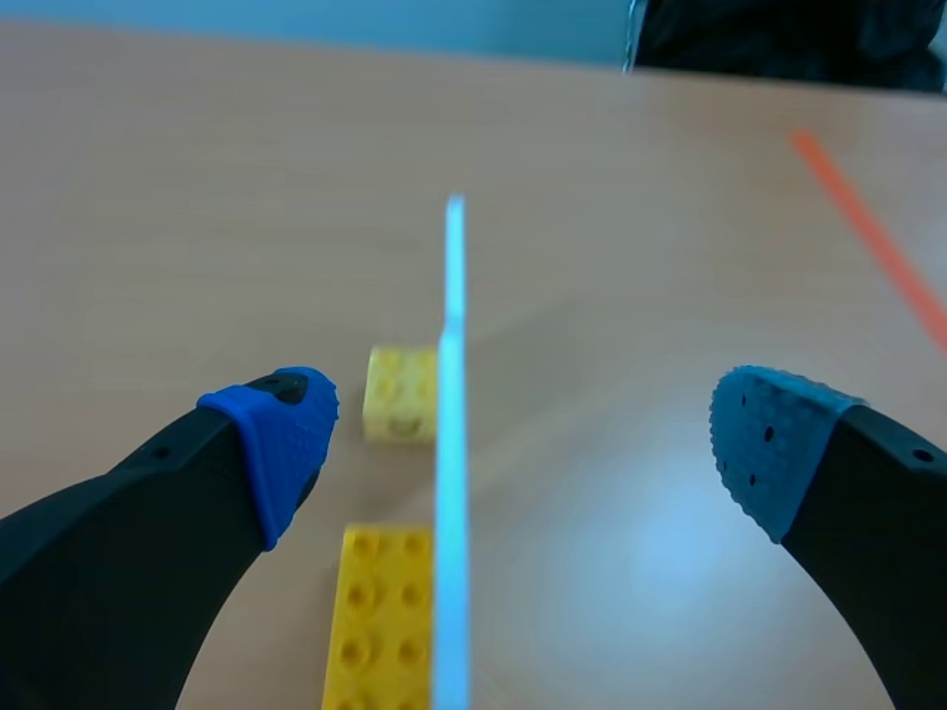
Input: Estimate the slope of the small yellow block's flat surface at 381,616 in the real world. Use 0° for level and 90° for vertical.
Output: 2 degrees
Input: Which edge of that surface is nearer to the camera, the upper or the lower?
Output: lower
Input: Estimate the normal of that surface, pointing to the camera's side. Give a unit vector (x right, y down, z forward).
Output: x=0.08, y=-0.66, z=-0.74
